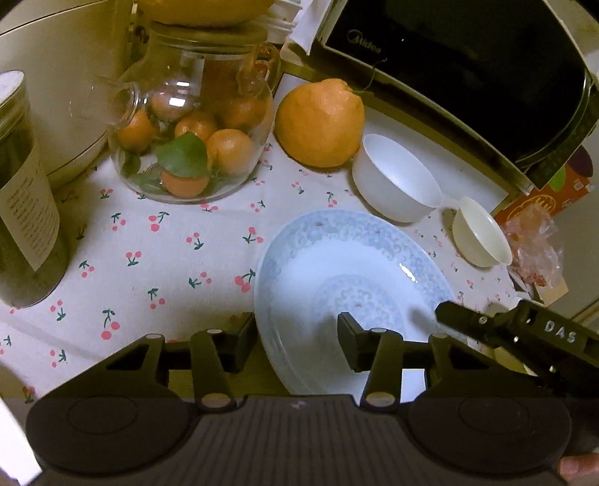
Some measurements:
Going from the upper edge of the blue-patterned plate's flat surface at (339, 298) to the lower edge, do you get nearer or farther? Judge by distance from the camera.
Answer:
Nearer.
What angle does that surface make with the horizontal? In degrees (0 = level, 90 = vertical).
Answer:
1°.
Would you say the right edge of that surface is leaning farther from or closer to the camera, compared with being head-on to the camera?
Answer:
Farther from the camera.
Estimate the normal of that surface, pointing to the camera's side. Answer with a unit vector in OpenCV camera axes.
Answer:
[0.37, -0.56, -0.74]
